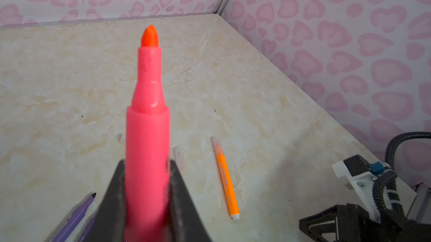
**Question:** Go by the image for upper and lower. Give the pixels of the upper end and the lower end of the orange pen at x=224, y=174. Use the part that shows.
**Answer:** x=214, y=135 and x=236, y=220

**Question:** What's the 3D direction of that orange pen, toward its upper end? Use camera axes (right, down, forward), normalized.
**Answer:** (-0.21, -0.80, 0.56)

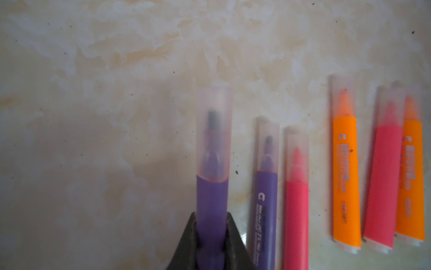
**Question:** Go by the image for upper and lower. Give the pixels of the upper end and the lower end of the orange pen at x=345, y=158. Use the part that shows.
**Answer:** x=342, y=75 and x=348, y=252

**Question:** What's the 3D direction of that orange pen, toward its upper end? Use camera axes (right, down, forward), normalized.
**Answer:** (0.14, -0.97, 0.21)

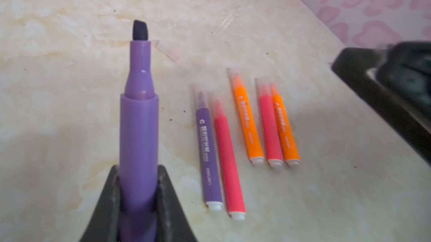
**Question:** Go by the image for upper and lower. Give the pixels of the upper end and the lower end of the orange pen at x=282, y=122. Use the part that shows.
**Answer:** x=272, y=82 and x=294, y=167

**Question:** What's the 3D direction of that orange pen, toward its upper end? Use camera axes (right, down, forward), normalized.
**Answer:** (0.02, -0.86, 0.51)

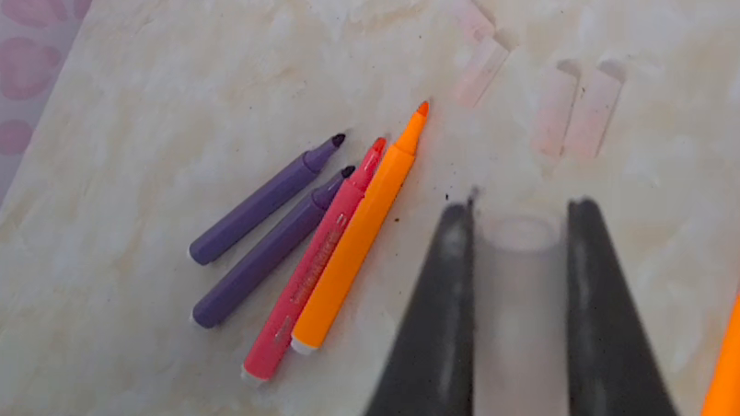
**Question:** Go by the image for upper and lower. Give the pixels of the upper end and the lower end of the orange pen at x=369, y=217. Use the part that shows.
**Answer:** x=427, y=104 and x=300, y=352

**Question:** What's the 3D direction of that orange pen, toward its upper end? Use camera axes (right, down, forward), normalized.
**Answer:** (0.48, -0.86, -0.17)

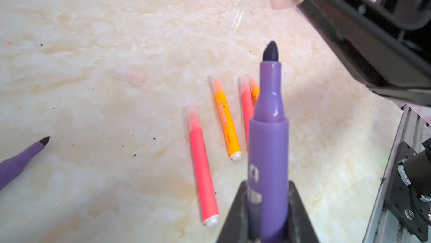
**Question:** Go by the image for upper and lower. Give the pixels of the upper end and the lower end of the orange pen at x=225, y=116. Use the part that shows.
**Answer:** x=214, y=75 and x=237, y=160

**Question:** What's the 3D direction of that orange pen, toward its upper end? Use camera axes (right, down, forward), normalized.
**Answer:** (-0.22, -0.83, 0.51)

